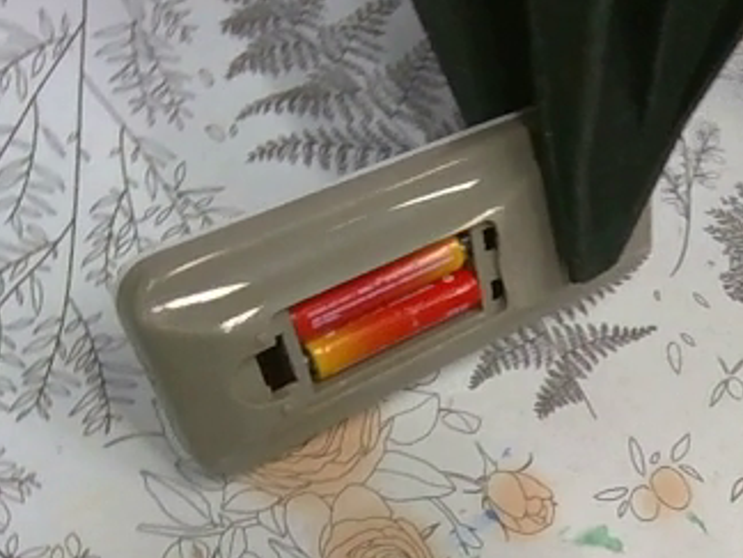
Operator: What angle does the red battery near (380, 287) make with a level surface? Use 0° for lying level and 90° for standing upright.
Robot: 4 degrees
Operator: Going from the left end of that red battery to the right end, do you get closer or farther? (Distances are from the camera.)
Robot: Farther
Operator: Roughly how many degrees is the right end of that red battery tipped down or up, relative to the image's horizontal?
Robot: Up by 24 degrees
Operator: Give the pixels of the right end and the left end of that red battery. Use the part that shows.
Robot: (466, 248) and (293, 326)
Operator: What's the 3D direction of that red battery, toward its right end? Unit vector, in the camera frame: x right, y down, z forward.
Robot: [0.85, -0.39, 0.34]
